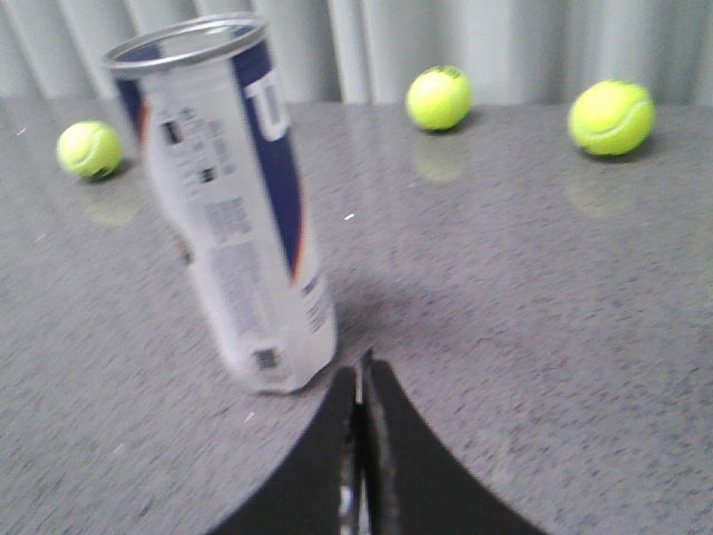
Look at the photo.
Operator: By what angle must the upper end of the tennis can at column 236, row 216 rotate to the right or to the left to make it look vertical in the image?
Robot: turn it right by 19°
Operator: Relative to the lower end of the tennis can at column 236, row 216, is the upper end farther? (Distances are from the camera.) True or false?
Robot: false
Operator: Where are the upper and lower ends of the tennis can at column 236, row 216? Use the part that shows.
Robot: column 169, row 25 and column 295, row 389
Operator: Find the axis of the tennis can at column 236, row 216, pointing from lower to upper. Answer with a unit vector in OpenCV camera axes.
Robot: (-0.15, -0.76, -0.63)
